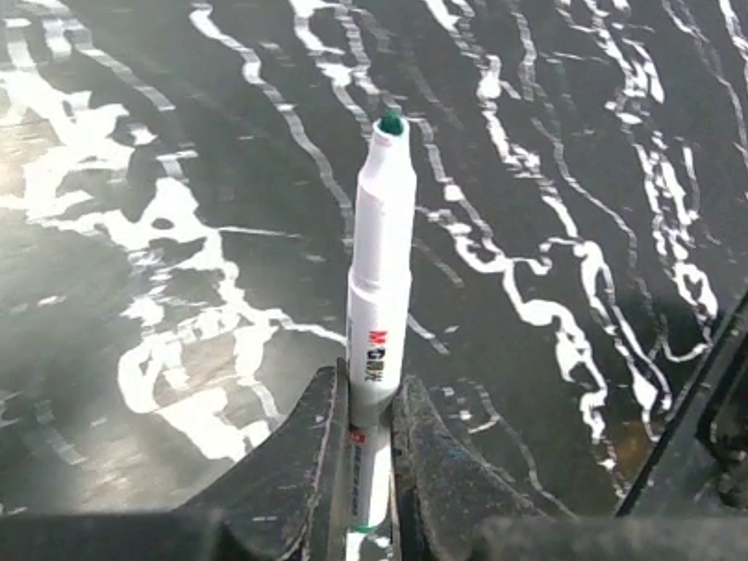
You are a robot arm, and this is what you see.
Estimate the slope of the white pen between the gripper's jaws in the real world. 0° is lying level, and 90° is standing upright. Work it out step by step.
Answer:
Ends: lower <365, 530>; upper <390, 113>
Axis, upper to lower (right, down, forward): [-0.04, 0.75, 0.67]
Up: [0.57, -0.10, -0.82]
Result: 40 deg
